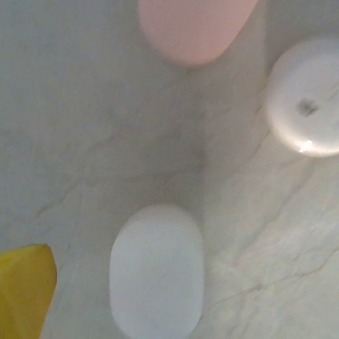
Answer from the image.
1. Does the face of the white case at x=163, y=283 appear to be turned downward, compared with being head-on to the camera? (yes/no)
yes
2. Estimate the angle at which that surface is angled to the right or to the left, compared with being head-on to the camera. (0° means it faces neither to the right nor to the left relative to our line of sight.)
to the left by 3°
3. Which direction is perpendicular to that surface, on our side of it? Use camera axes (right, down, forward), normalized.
[-0.04, 0.22, -0.98]
